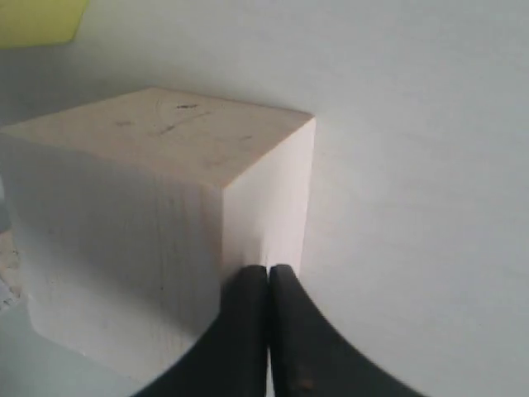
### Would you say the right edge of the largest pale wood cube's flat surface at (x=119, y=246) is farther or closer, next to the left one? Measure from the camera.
Closer

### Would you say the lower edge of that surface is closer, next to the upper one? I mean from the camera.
No

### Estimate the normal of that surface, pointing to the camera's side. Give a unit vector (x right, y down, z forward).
x=-0.37, y=0.39, z=-0.84

